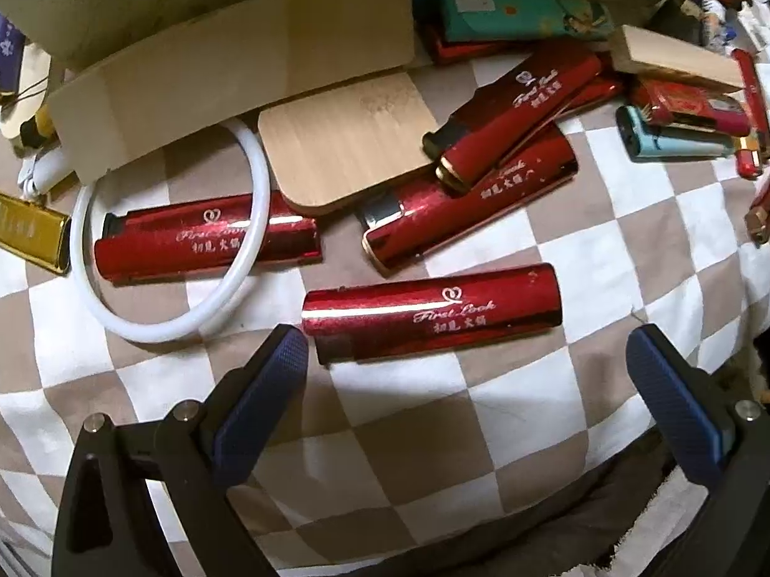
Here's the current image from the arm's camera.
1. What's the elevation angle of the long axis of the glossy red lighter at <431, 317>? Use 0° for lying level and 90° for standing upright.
2°
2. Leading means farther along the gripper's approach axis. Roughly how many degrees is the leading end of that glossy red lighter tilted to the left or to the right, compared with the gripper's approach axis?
Right by 74°
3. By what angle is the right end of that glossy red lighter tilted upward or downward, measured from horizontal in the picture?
Up by 7°
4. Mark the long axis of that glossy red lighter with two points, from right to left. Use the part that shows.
<560, 297> and <301, 329>
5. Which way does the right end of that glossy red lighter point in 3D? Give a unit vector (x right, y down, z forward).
x=0.99, y=-0.10, z=0.06
